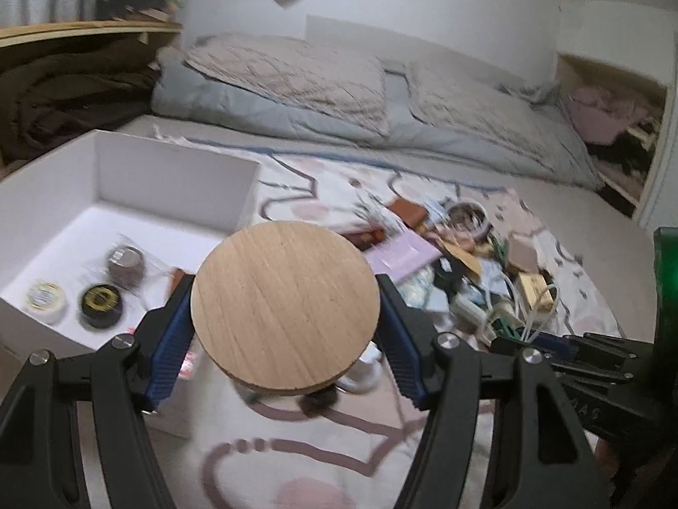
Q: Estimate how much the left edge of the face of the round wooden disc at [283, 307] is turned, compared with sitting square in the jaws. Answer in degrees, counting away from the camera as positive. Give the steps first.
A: Normal (right, down, forward): [0.13, -0.56, -0.82]
Line between the fingertips: [0.98, -0.01, 0.19]
Result: 1
